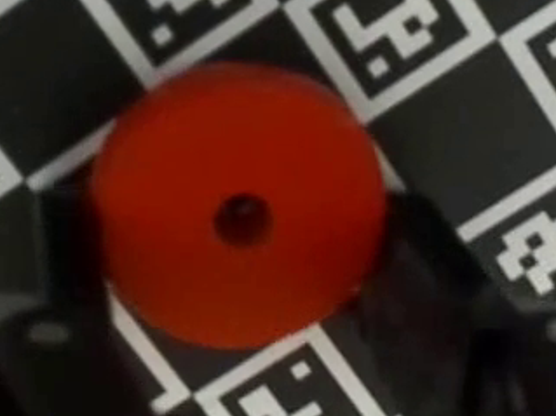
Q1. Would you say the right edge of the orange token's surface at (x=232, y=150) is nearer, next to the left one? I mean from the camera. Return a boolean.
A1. false

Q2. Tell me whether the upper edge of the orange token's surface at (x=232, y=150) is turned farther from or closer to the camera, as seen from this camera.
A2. closer

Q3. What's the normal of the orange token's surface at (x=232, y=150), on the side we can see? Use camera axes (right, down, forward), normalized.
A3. (0.17, 0.36, -0.92)

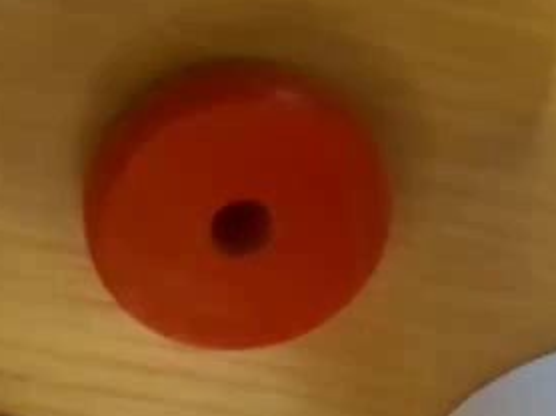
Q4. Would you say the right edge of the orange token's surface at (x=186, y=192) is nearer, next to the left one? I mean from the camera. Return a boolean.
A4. false

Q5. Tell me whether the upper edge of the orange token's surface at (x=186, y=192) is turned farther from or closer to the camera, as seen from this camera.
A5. closer

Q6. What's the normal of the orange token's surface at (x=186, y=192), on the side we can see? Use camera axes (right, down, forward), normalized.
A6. (0.19, 0.50, -0.84)

